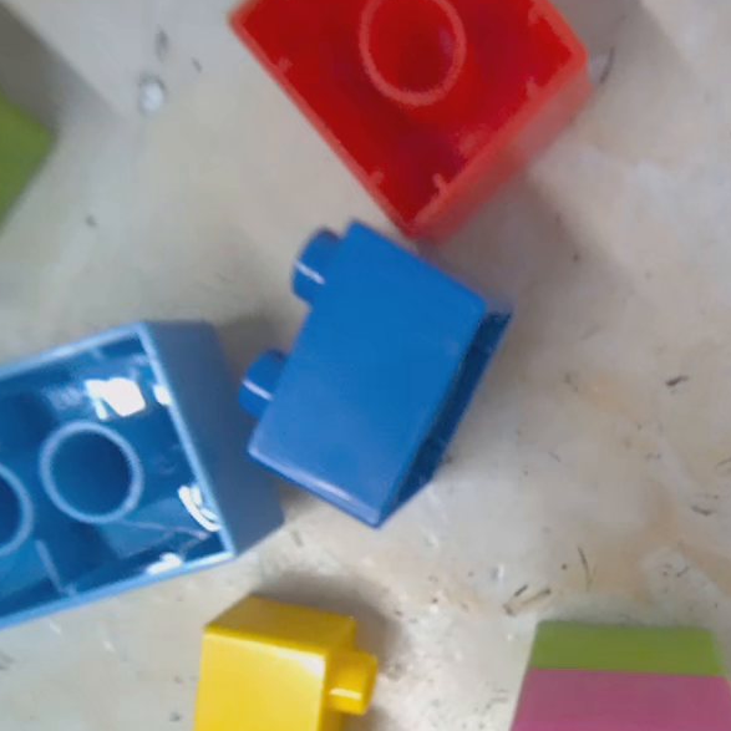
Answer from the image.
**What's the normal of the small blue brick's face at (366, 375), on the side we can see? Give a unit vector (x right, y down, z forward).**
x=-0.29, y=0.07, z=-0.95

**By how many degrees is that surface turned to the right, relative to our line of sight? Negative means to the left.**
-17

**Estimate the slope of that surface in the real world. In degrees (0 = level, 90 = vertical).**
1°.

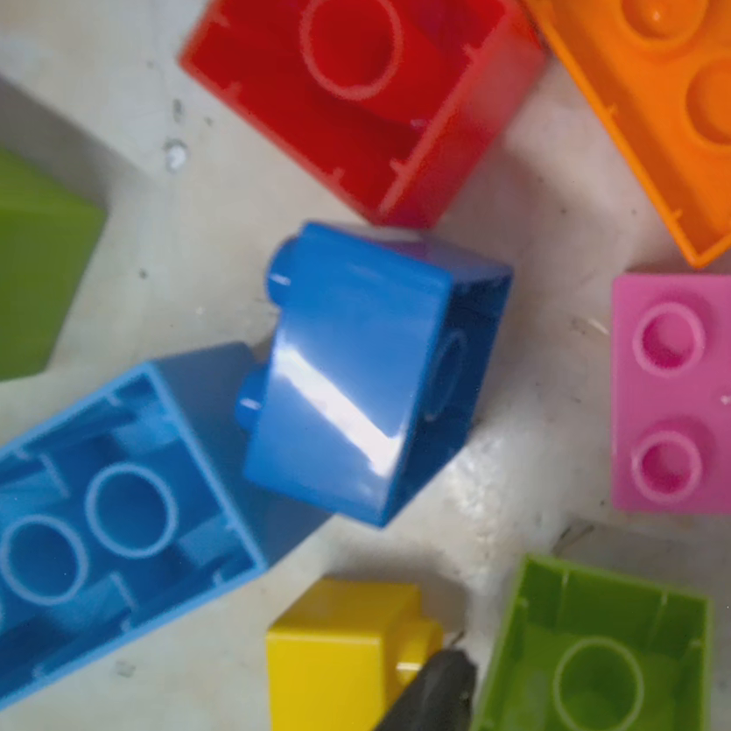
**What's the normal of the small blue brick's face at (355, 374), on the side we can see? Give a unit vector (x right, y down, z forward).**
x=-0.45, y=0.17, z=-0.88

